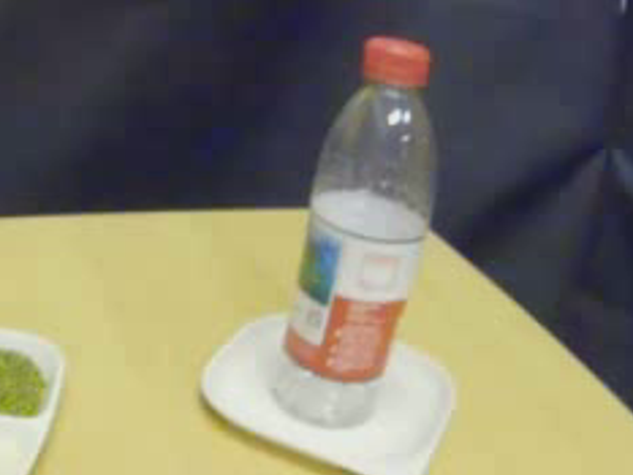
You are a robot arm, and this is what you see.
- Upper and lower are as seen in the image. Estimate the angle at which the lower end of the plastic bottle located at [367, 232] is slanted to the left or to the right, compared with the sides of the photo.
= To the left by 11°
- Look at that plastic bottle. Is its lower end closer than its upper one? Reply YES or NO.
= NO
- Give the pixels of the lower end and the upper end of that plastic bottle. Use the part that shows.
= [319, 425] and [394, 37]
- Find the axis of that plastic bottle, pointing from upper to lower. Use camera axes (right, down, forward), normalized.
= (-0.18, 0.96, 0.23)
